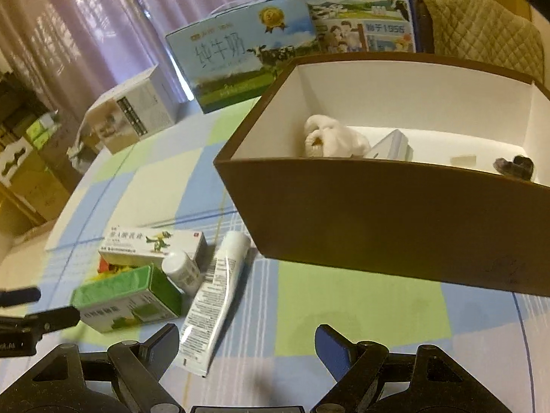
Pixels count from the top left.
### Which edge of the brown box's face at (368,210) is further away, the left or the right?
The left edge.

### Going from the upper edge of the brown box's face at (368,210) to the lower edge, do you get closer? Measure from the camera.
No.

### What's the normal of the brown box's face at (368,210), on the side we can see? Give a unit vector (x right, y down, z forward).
(-0.30, 0.73, -0.62)

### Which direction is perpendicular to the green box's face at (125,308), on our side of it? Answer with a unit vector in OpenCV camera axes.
(0.14, 0.60, -0.79)

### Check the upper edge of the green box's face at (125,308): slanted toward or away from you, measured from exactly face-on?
Toward me.

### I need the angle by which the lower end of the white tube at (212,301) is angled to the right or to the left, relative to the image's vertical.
21° to the left.

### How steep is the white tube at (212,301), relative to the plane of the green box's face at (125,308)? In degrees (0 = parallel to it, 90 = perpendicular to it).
56°.

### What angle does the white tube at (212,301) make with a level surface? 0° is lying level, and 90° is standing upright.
10°.

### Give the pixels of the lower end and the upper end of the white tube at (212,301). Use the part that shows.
(186,370) and (239,231)

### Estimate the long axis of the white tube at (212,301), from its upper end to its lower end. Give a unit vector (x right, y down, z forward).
(-0.30, 0.83, -0.48)

